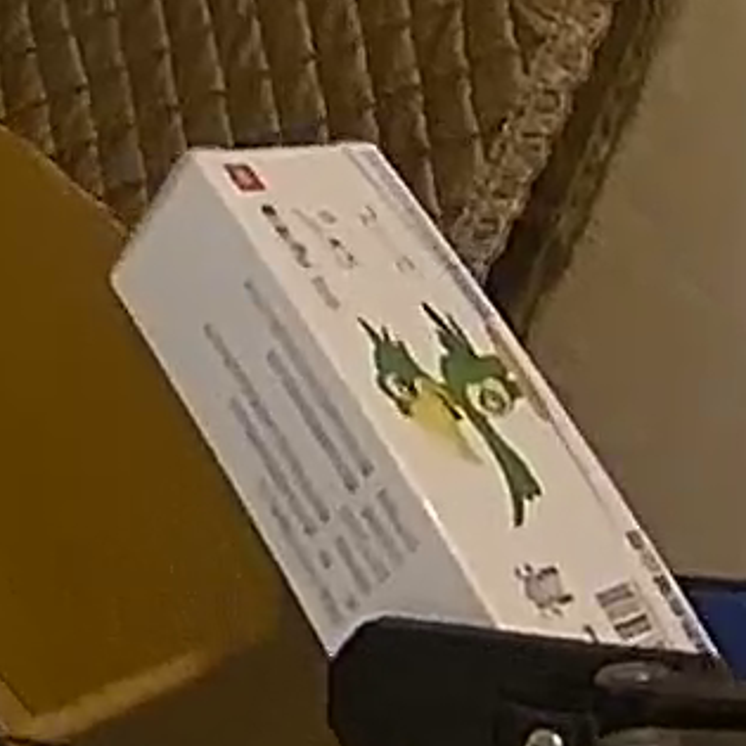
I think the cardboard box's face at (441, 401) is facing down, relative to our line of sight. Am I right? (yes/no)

no

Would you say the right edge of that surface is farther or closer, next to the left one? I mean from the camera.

farther

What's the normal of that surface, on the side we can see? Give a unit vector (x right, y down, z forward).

x=0.51, y=-0.63, z=-0.58

